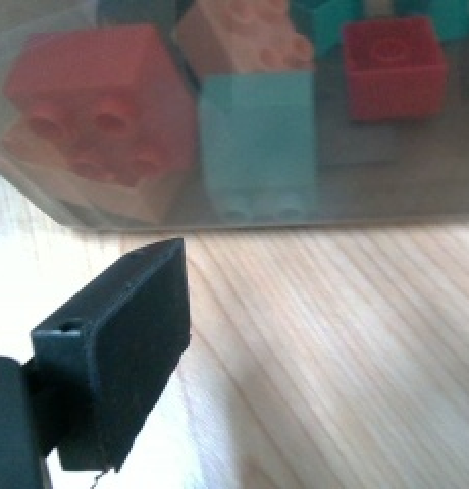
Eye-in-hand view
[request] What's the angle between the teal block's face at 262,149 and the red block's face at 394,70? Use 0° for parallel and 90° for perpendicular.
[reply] 2°
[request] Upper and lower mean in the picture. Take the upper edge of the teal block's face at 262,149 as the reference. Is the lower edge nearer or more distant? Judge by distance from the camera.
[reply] More distant
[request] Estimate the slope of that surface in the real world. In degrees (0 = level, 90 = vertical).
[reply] 85°
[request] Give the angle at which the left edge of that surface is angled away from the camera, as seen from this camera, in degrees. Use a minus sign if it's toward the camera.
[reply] 6
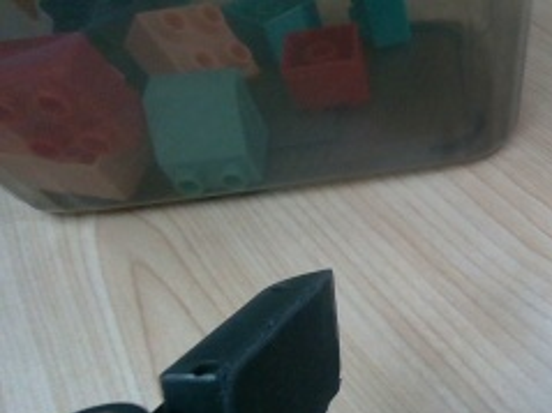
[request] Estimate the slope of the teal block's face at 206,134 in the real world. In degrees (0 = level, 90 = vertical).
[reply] 87°
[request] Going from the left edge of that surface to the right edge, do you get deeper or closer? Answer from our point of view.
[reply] Closer
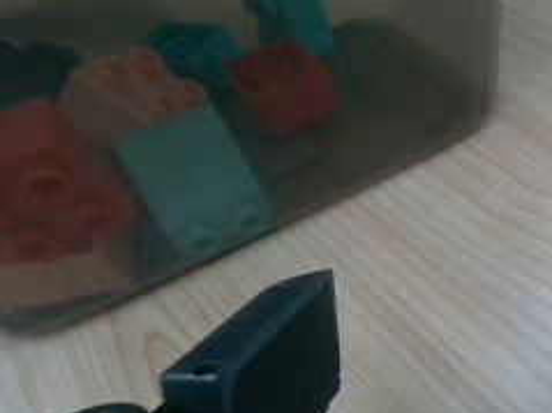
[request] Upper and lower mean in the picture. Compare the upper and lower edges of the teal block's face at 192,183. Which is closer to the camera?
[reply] Upper
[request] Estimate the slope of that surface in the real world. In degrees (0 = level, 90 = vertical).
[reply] 88°
